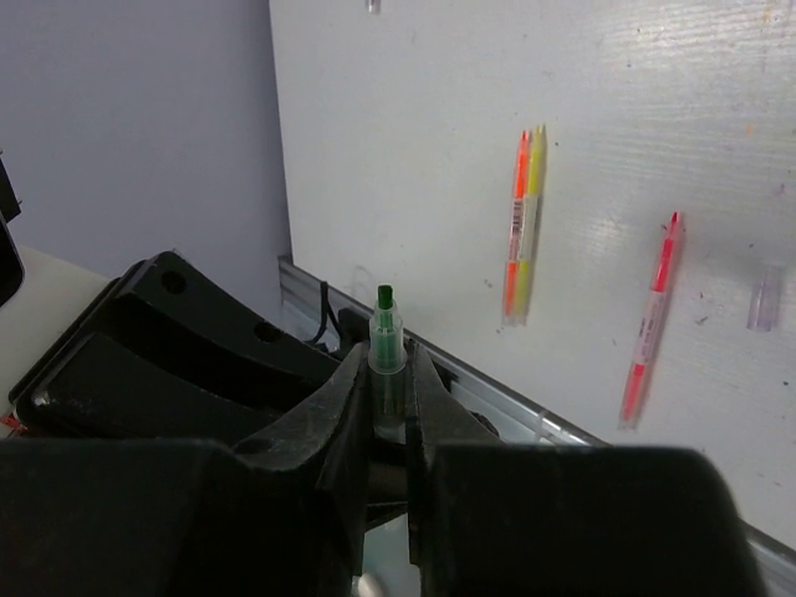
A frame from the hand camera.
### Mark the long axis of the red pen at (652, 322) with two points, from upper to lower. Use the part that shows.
(679, 212) and (626, 430)

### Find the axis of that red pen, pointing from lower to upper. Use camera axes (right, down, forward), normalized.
[0.00, -0.91, -0.42]

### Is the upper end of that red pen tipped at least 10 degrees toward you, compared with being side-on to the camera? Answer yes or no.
Yes

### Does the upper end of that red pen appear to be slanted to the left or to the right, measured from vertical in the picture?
Right

